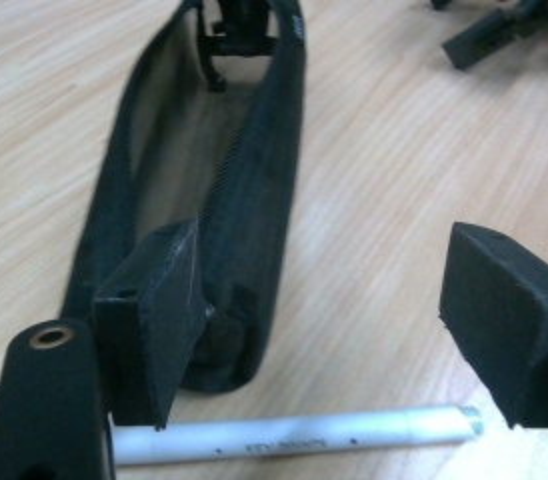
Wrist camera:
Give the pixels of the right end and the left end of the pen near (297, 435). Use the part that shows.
(483, 421) and (111, 448)
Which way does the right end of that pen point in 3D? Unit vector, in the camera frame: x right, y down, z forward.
x=1.00, y=-0.06, z=0.01
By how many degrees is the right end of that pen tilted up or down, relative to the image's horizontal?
up by 4°
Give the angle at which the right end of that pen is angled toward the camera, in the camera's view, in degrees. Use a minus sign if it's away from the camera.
-2
